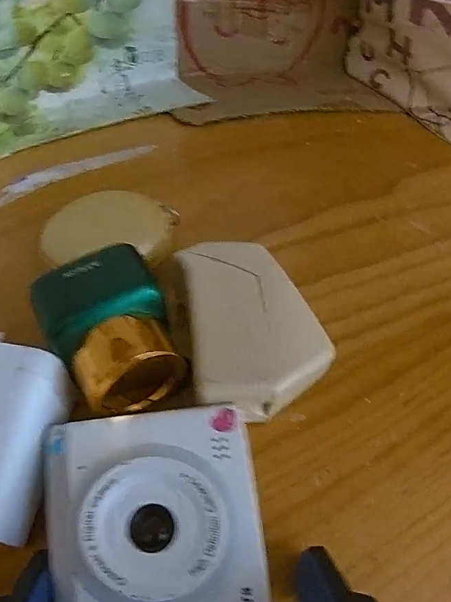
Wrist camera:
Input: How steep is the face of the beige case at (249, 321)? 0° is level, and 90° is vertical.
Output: 7°.
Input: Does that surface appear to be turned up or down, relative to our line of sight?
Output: Up.
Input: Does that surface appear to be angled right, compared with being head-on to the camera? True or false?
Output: True.
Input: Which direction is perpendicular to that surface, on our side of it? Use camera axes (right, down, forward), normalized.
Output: [0.18, -0.60, -0.78]
